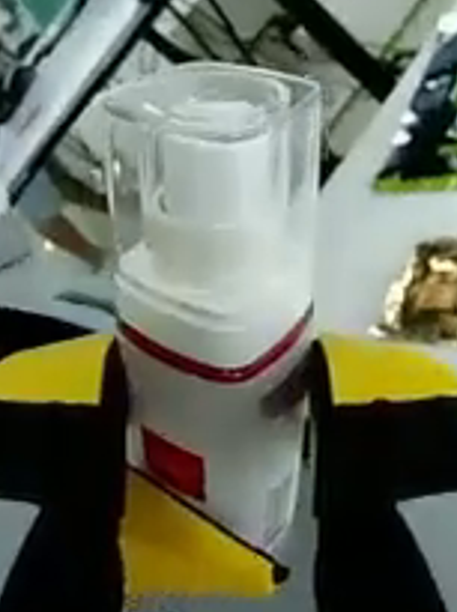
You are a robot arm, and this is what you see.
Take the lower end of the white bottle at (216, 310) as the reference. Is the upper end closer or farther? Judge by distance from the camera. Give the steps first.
Ends: upper (212, 63); lower (220, 553)
Axis, lower to upper (right, down, forward): (0.00, -0.80, -0.60)
Result: Closer
